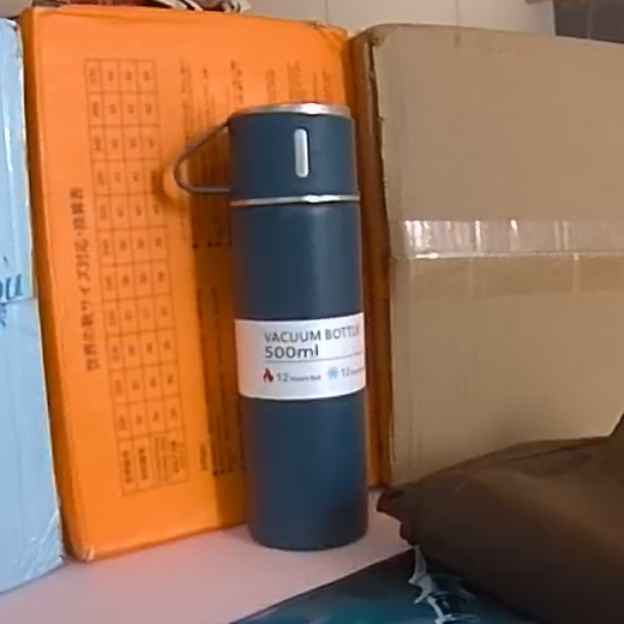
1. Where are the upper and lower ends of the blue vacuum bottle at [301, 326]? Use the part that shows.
[289, 104] and [313, 550]
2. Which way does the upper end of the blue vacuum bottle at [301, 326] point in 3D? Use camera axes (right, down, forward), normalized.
[-0.05, -0.99, -0.10]
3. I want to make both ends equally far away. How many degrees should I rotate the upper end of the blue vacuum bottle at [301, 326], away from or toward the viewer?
turn it 7 deg away from the viewer
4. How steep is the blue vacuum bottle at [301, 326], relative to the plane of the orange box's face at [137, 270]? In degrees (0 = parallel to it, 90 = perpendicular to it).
2 deg
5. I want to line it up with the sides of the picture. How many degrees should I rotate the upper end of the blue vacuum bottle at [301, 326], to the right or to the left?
turn it 3 deg right
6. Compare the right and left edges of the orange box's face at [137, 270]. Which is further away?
right
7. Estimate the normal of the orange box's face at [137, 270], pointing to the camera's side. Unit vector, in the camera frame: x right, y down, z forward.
[0.59, 0.02, -0.81]
